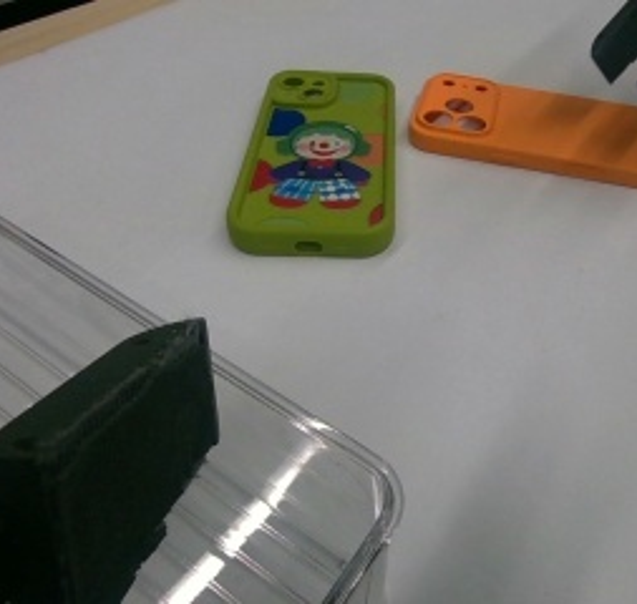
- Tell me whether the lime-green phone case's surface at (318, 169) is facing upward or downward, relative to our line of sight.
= Up
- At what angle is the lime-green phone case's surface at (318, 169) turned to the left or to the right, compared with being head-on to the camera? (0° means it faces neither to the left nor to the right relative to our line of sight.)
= 5 degrees left
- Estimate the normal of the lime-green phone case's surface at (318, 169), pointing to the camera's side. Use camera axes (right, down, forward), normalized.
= [-0.07, -0.66, -0.74]
